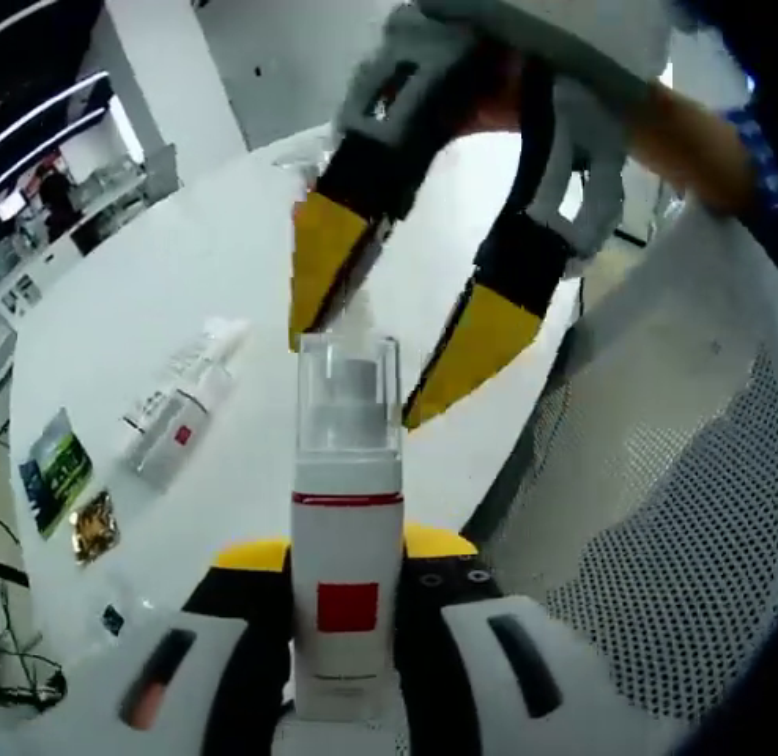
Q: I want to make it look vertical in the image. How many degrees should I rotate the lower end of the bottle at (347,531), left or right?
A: turn it right by 2°
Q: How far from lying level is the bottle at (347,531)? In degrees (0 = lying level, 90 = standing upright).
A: 28°
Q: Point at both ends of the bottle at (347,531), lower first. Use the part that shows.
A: (336,720) and (350,334)
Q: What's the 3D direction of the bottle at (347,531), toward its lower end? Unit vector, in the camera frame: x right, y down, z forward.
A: (0.01, 0.99, -0.16)
